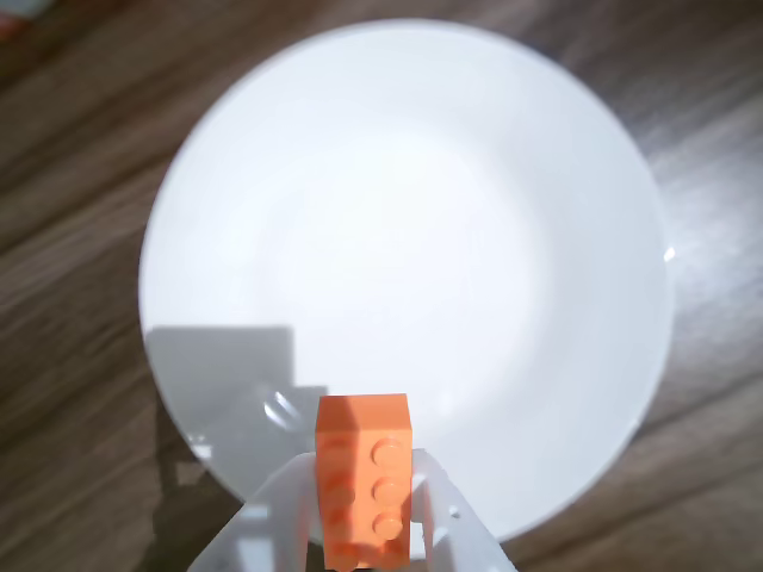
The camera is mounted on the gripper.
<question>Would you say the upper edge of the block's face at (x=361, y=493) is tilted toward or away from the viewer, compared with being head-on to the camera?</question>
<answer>toward</answer>
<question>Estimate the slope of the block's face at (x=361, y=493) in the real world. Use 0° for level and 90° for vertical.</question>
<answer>22°</answer>
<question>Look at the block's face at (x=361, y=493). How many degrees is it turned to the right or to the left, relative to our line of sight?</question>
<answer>3° right</answer>
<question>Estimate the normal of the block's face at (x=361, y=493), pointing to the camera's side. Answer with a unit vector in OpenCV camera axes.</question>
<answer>(0.10, 0.15, -0.98)</answer>
